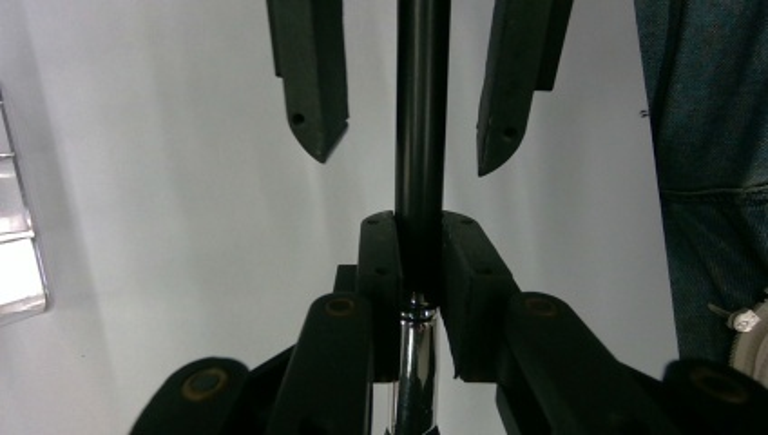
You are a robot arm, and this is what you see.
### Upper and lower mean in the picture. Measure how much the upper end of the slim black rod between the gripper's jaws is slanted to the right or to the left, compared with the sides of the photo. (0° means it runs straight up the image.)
1° right

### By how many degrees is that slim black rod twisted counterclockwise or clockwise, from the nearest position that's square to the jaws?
0°

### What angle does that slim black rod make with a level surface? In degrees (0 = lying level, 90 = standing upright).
9°

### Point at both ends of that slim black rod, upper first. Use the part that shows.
(423, 0) and (418, 303)

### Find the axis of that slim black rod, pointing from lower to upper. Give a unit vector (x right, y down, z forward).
(0.00, -0.97, -0.25)

